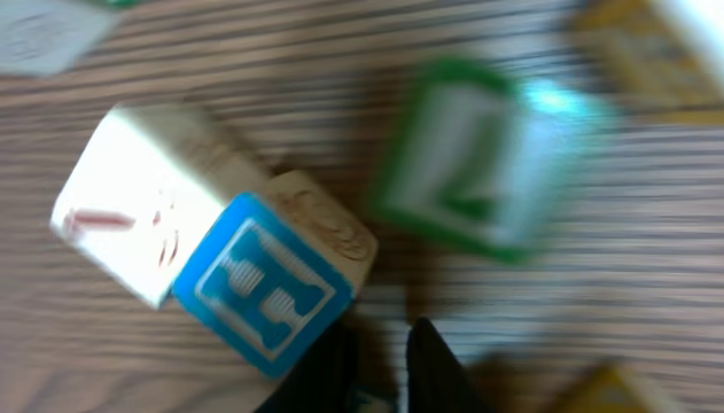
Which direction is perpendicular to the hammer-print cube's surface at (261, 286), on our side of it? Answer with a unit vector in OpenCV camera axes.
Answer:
[-0.13, 0.18, -0.97]
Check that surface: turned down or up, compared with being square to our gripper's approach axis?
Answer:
up
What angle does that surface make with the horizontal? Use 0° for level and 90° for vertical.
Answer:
5°
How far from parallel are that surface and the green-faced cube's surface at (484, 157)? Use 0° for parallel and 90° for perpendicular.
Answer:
5°
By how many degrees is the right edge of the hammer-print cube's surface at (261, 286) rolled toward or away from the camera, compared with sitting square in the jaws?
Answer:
toward by 6°
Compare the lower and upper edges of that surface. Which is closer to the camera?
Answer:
upper
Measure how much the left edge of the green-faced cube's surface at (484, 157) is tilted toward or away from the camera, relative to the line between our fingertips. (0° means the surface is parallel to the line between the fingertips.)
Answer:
away by 10°
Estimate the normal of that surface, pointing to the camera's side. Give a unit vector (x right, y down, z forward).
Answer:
[-0.20, 0.22, -0.95]
